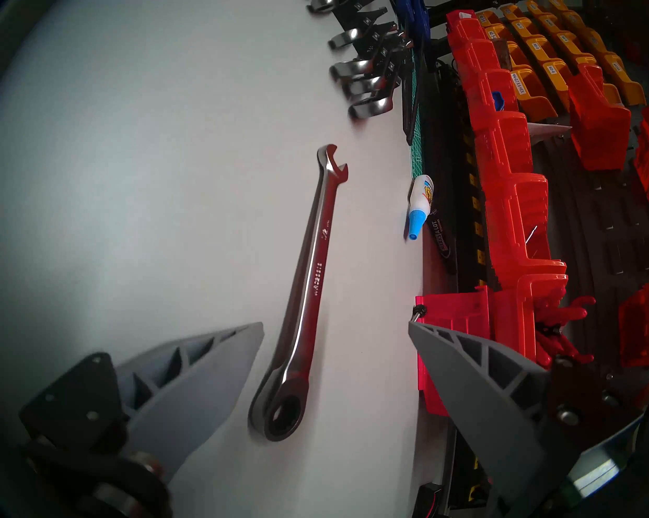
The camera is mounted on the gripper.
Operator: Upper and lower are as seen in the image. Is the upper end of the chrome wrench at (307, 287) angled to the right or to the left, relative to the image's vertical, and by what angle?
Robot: right by 12 deg
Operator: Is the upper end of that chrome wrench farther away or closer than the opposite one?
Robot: farther away
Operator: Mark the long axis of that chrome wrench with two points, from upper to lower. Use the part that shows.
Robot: (336, 145) and (276, 441)
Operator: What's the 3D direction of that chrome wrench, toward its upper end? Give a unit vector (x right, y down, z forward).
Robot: (0.16, -0.89, 0.43)
